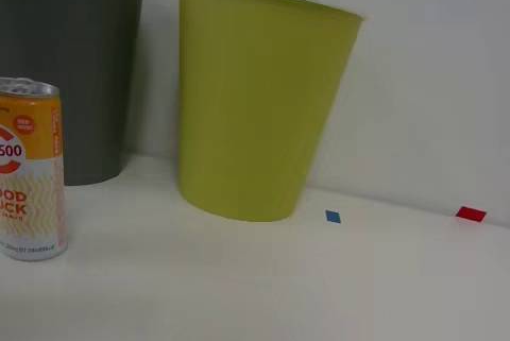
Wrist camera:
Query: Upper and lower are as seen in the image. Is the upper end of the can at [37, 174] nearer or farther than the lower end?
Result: nearer
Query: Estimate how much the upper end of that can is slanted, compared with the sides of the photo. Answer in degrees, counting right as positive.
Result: -3
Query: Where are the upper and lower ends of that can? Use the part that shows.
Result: [33, 79] and [41, 260]
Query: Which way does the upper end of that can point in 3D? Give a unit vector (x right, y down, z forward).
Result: (0.22, -0.93, -0.28)
